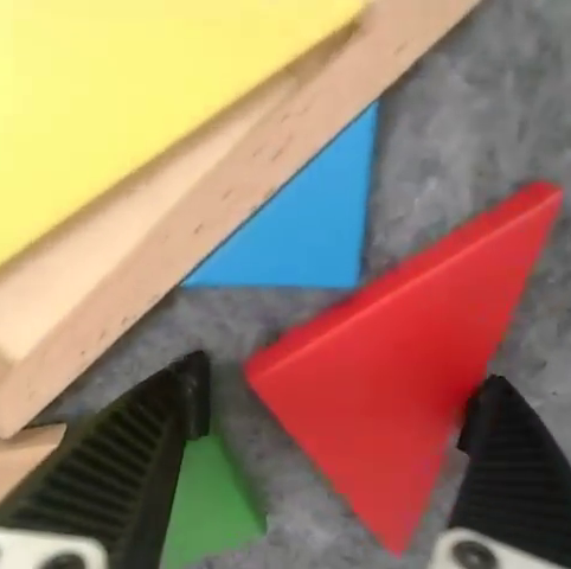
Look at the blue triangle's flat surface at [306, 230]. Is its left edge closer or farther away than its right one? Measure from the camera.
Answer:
closer
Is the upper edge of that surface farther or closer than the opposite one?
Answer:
closer
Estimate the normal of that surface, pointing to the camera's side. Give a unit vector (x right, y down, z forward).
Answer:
x=0.12, y=0.37, z=-0.92
